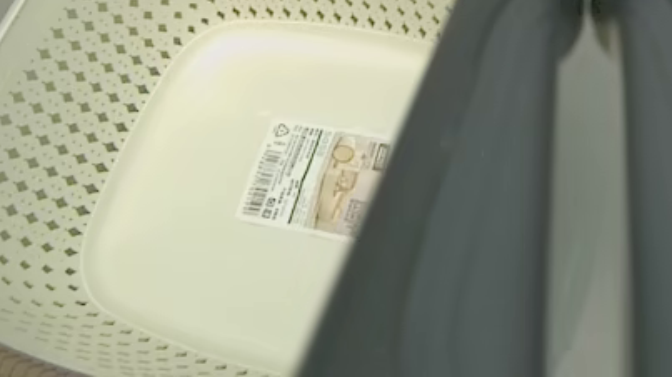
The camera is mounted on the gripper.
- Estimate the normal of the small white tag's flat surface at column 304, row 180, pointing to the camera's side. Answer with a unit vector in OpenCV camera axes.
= (-0.39, -0.28, -0.88)
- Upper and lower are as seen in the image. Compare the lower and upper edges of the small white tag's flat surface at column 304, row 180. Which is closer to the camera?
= lower
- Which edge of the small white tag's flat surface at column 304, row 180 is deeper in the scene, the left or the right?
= left
